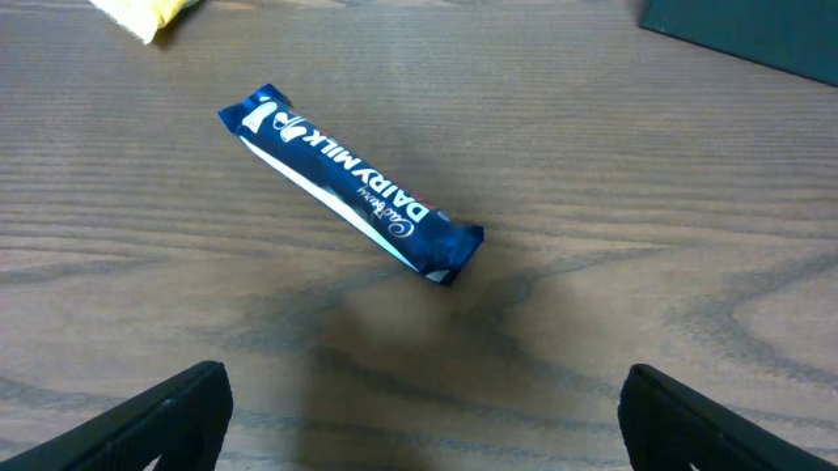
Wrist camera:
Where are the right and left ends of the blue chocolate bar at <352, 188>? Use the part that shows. <462, 269> and <229, 97>
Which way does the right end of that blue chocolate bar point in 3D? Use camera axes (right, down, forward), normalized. x=0.78, y=0.58, z=-0.24
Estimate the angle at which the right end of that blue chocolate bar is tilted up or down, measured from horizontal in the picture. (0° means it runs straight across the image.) 37 degrees down.
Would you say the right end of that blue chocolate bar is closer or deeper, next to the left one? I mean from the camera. Closer.
